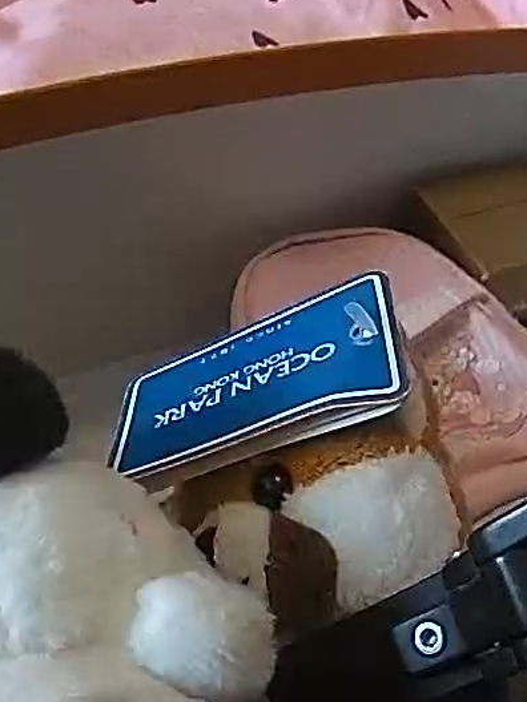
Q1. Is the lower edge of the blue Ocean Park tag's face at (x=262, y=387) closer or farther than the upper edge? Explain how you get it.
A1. Normal (right, down, forward): (-0.47, -0.58, -0.66)
Result: Closer

